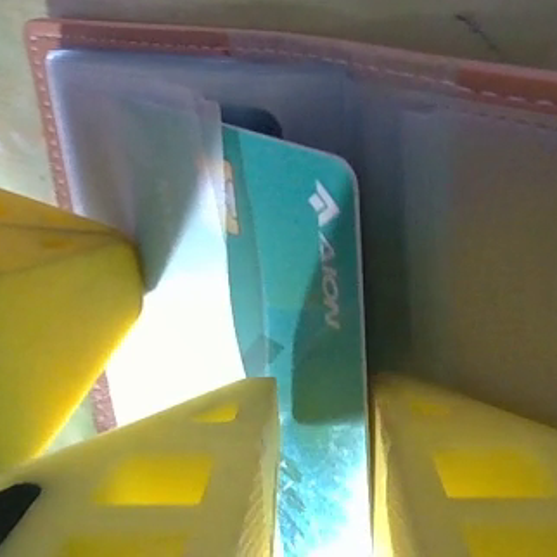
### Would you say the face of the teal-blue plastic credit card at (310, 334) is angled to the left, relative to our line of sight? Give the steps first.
Normal (right, down, forward): [-0.61, 0.43, -0.66]
Result: Yes.

